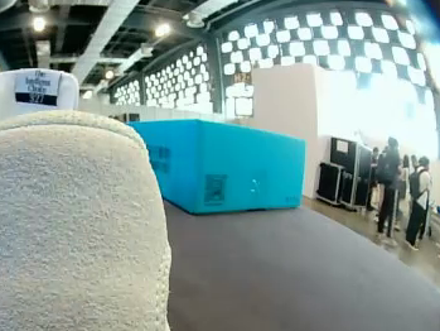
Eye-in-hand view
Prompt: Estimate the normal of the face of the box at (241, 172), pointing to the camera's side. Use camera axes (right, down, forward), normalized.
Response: x=0.63, y=0.15, z=-0.76

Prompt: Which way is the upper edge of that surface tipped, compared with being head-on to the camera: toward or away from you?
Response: Toward.

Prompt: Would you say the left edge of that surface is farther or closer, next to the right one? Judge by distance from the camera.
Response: Closer.

